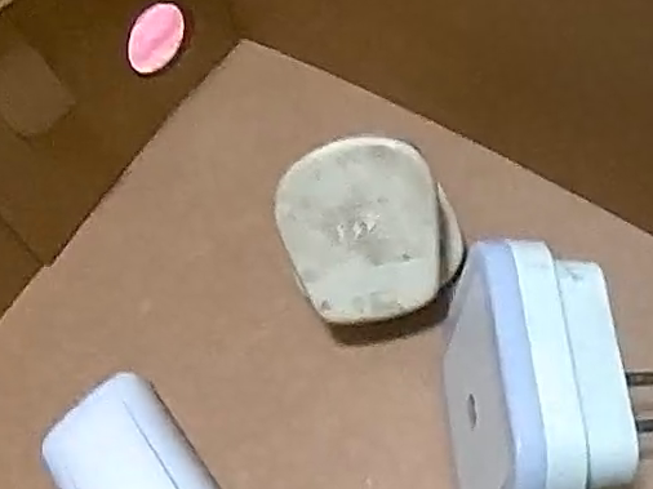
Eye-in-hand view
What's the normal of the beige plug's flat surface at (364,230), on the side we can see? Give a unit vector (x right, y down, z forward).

x=-0.18, y=0.19, z=-0.96

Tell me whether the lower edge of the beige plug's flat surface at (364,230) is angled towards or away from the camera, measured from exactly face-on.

Away.

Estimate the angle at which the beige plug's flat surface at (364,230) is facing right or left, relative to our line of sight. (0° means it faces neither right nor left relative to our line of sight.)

8 deg left.

